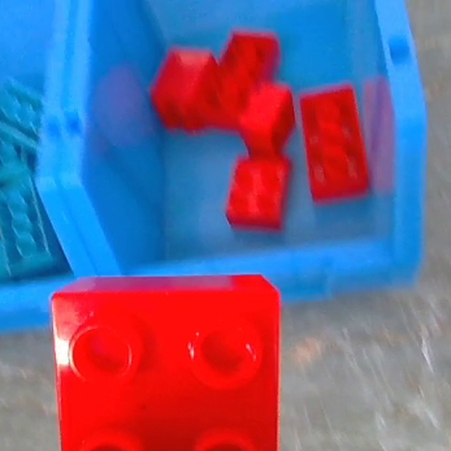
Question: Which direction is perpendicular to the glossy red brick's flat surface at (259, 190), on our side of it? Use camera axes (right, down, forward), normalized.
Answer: (-0.23, -0.41, -0.88)

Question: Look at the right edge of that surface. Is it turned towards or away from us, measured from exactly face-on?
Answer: Towards

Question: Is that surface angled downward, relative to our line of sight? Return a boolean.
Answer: False

